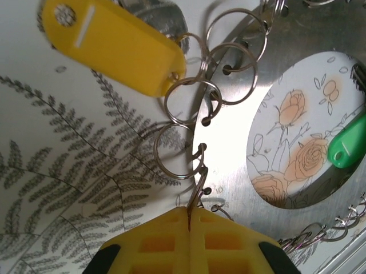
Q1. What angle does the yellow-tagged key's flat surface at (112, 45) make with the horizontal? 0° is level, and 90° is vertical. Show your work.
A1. Normal (right, down, forward): x=0.23, y=0.33, z=-0.92
Up: x=0.34, y=0.33, z=-0.88
Result: 6°

